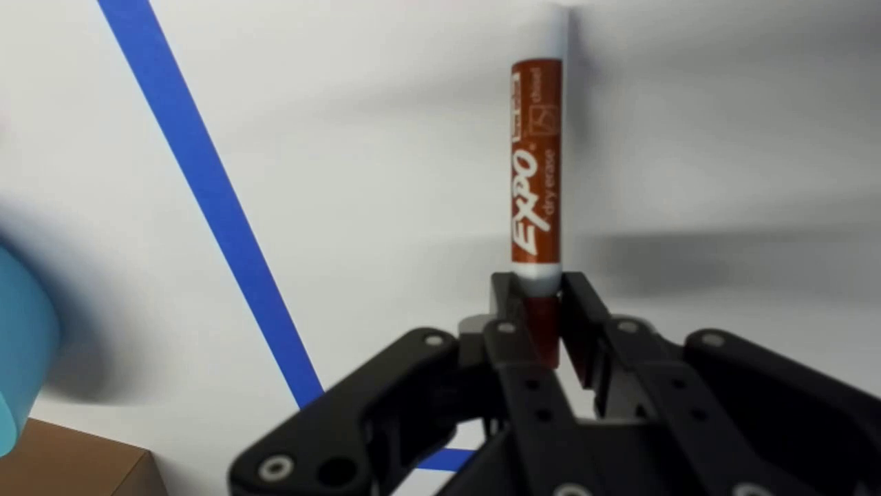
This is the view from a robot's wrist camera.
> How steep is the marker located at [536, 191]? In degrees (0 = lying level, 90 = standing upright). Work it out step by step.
Ends: lower [539, 367]; upper [534, 2]
Axis, upper to lower (right, down, forward): [0.03, 0.99, 0.10]
Up: [-0.22, 0.55, -0.81]
Result: 28 degrees
